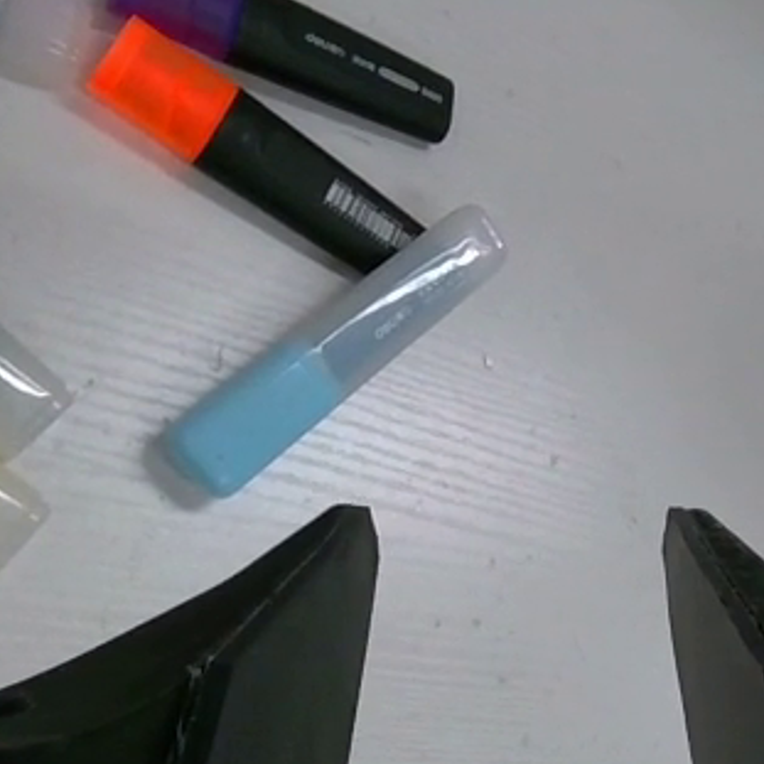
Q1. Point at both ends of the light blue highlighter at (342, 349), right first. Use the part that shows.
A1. (494, 226) and (183, 477)

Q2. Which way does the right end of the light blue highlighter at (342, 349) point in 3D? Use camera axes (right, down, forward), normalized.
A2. x=0.70, y=-0.61, z=0.37

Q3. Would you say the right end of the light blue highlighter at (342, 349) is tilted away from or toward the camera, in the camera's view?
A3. Away

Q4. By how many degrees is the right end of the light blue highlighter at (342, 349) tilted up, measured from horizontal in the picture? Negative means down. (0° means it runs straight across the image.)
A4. 39

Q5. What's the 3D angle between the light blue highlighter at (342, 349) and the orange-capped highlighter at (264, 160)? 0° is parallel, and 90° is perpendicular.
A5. 68 degrees

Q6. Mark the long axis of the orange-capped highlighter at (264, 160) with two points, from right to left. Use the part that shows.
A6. (403, 258) and (107, 50)

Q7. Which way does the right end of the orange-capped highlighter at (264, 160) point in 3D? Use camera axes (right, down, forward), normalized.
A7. x=0.80, y=0.50, z=0.33

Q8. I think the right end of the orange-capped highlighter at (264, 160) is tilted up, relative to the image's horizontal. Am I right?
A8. No

